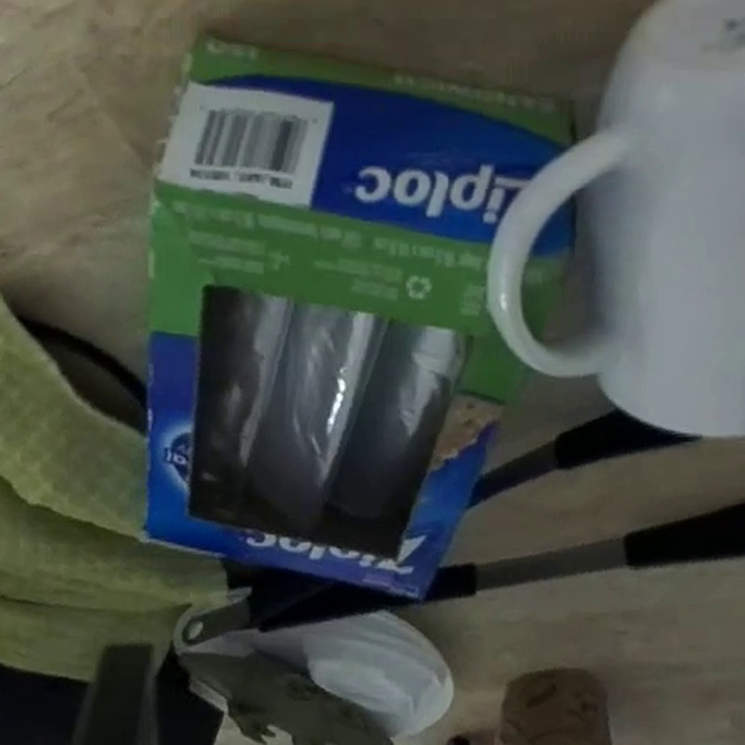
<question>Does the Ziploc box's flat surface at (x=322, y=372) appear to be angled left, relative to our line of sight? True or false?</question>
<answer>true</answer>
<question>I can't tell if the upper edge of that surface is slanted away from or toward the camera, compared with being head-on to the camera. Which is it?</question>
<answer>toward the camera</answer>
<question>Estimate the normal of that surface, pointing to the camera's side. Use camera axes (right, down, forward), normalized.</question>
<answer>x=-0.13, y=0.70, z=-0.70</answer>
